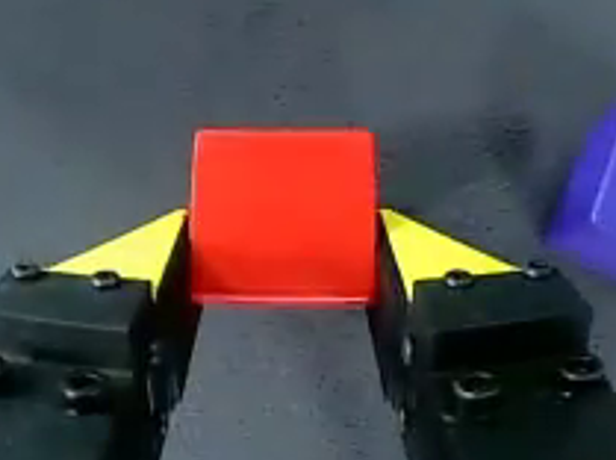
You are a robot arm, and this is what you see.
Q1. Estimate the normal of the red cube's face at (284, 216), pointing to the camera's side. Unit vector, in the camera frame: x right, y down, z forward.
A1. [0.03, -0.16, -0.99]

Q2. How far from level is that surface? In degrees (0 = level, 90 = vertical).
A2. 4°.

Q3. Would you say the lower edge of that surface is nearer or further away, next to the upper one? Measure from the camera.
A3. Nearer.

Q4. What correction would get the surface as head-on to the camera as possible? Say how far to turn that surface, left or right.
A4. 0°.

